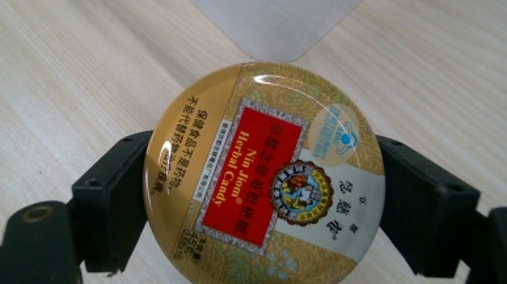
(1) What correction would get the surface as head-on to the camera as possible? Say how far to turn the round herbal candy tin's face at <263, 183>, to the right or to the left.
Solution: turn it left by 6 degrees
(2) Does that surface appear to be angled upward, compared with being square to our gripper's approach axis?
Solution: yep
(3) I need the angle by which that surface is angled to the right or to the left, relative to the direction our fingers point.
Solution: left by 1 degree
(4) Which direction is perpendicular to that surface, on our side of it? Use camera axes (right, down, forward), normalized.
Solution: x=0.08, y=-0.08, z=-0.99
